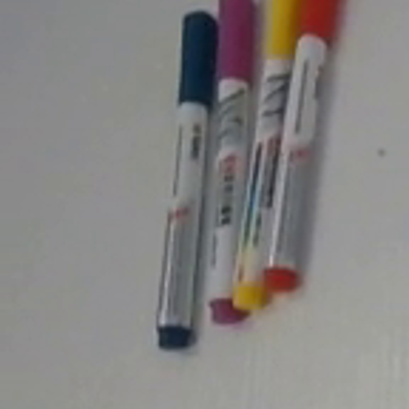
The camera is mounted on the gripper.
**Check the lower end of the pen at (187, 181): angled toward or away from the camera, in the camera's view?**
toward

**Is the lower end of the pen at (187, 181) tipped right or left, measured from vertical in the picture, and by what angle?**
5° left

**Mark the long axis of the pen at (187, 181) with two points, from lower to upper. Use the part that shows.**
(172, 348) and (203, 12)

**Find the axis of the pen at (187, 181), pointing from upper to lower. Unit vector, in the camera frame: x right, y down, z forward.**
x=-0.09, y=0.93, z=-0.37

